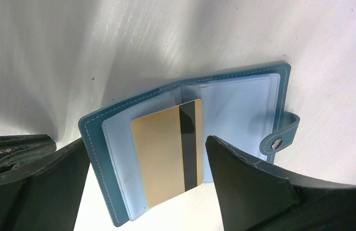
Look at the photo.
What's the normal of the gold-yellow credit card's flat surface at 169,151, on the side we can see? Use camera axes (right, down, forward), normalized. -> (0.47, 0.34, -0.81)
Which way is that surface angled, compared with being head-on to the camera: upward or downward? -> Down.
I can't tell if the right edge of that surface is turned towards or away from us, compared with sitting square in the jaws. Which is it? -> Away.
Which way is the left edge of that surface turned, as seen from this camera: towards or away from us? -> Towards.
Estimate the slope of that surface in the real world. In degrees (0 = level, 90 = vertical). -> 17°.
